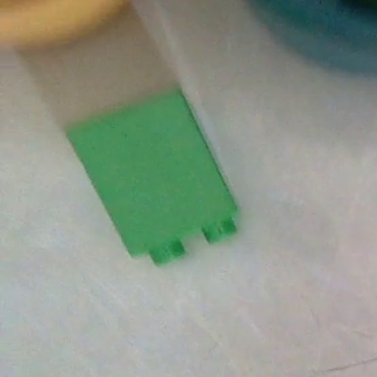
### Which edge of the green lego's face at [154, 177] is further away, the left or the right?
Left

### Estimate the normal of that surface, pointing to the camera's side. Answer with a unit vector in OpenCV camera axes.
(-0.18, -0.08, -0.98)

